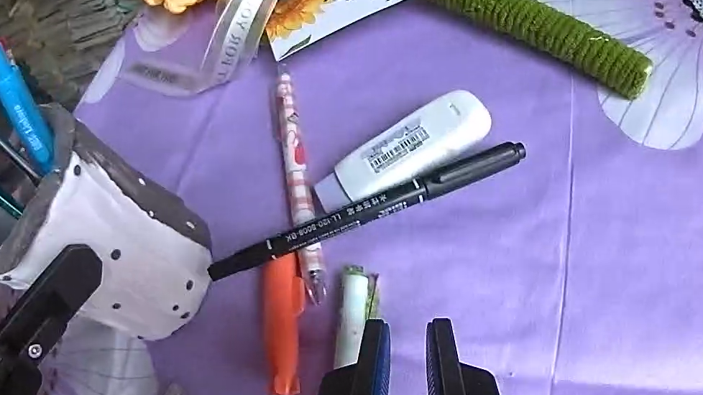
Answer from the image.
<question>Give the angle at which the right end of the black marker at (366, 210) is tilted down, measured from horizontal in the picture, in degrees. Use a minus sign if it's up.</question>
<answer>-22</answer>
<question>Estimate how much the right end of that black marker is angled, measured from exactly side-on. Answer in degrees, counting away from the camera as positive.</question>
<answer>-3</answer>
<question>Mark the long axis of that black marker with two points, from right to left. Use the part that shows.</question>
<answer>(524, 148) and (208, 275)</answer>
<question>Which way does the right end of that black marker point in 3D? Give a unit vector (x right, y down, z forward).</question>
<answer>(0.93, -0.37, -0.07)</answer>
